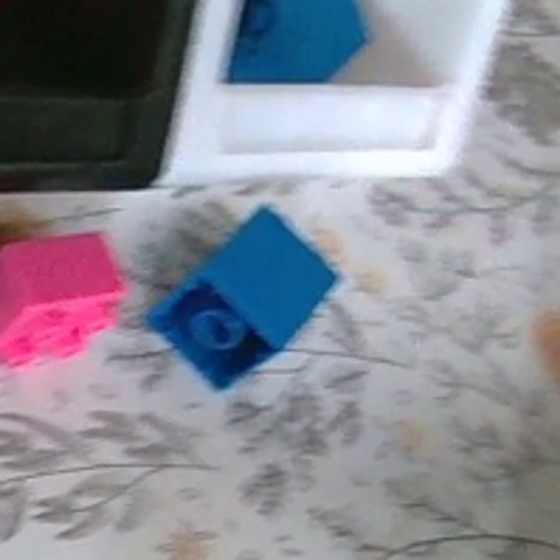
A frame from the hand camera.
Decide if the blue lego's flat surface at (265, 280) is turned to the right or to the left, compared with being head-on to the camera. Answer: right
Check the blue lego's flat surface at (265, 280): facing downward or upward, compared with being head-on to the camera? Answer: up
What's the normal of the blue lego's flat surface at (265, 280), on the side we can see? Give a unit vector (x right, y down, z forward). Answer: [0.59, -0.46, -0.66]
